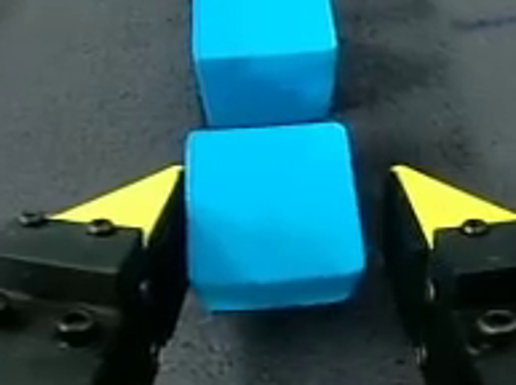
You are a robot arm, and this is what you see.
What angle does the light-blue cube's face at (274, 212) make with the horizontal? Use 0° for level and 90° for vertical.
1 degree.

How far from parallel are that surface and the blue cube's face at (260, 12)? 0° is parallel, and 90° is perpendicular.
1 degree.

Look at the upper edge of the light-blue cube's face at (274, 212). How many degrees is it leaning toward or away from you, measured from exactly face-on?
Away from me by 18 degrees.

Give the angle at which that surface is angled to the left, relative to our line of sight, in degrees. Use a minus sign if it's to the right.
3

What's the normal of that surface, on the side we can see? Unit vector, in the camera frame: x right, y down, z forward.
[-0.07, -0.34, -0.94]

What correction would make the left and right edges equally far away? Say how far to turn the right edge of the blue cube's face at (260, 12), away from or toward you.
Turn it away from me by 4 degrees.

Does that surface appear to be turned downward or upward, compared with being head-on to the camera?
Upward.

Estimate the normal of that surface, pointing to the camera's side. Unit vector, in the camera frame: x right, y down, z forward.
[-0.06, -0.35, -0.93]

